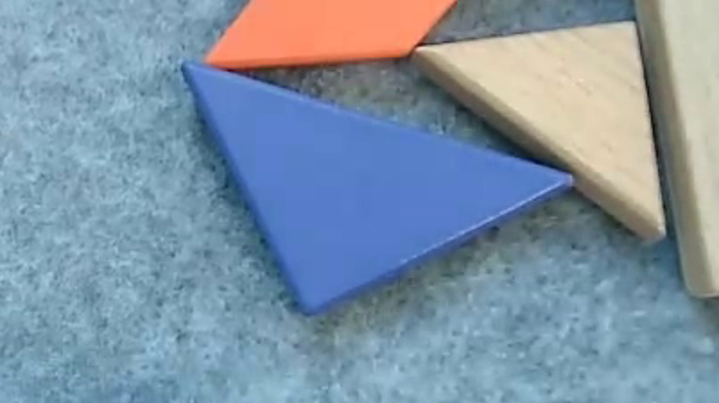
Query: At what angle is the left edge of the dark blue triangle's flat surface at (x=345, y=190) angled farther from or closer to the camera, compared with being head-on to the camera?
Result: closer by 1°
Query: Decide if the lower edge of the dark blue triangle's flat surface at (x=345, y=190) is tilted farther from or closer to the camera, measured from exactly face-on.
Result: closer
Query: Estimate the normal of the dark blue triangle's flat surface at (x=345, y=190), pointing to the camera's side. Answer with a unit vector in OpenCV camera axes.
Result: (0.03, -0.23, -0.97)
